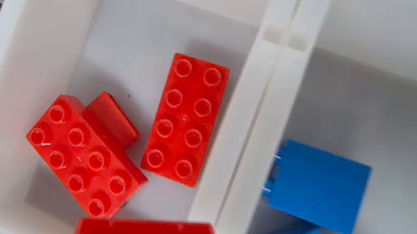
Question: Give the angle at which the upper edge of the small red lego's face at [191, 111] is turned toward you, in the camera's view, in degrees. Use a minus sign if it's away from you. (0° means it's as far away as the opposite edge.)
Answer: -7

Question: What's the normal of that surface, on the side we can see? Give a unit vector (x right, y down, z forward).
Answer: (-0.05, -0.10, -0.99)

